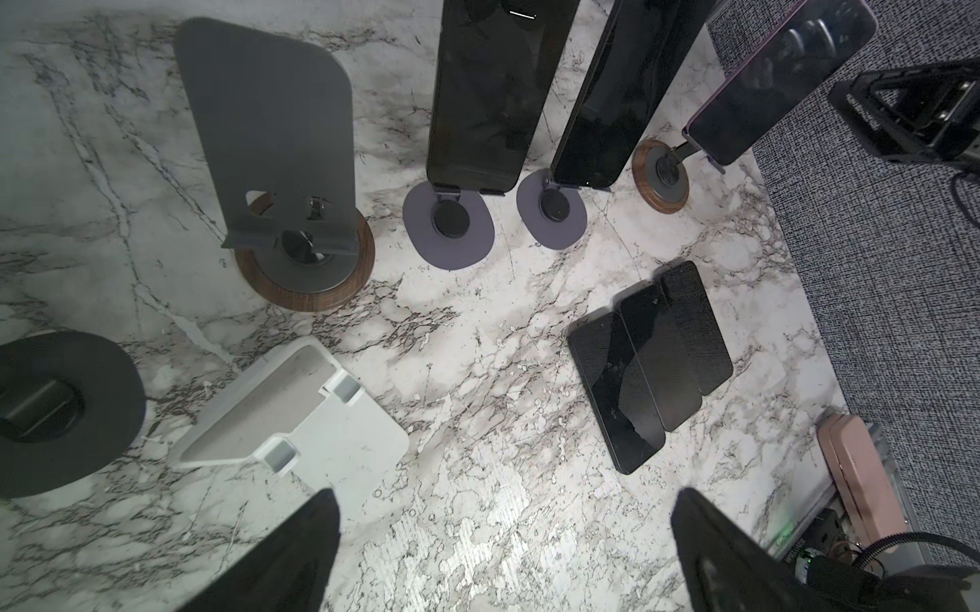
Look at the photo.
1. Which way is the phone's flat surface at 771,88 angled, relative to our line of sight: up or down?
Down
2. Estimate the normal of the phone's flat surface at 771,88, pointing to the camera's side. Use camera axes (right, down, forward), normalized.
[-0.20, 0.68, -0.70]
